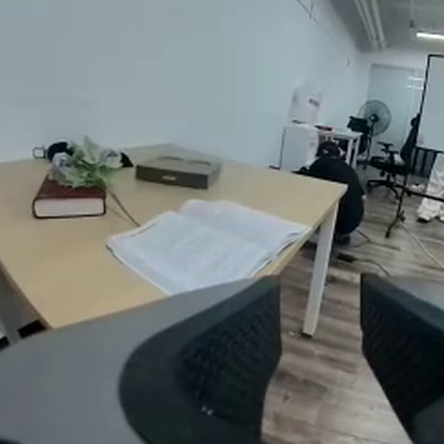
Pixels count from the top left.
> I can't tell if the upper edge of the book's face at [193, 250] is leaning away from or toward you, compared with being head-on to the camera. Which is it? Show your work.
Normal (right, down, forward): (-0.02, -0.88, -0.48)
Result: away from me
